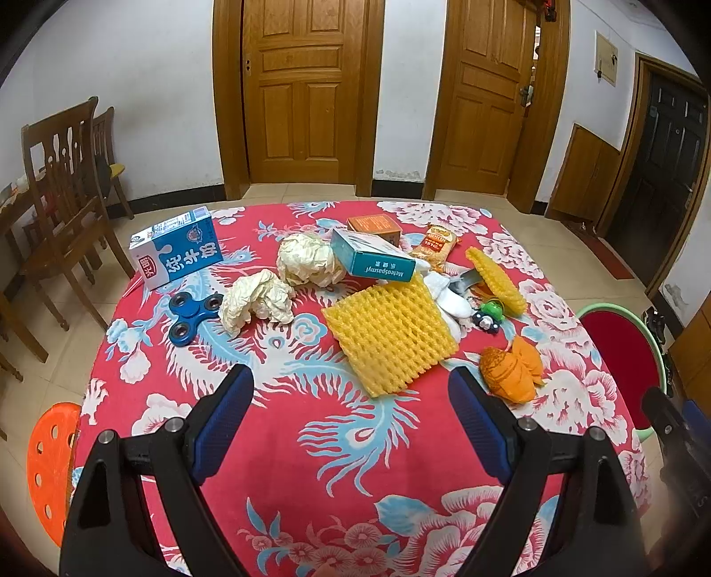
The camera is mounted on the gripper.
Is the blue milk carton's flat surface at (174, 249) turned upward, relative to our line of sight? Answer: nope
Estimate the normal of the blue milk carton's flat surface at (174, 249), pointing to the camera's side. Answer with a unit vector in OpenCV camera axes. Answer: (0.59, 0.56, -0.58)
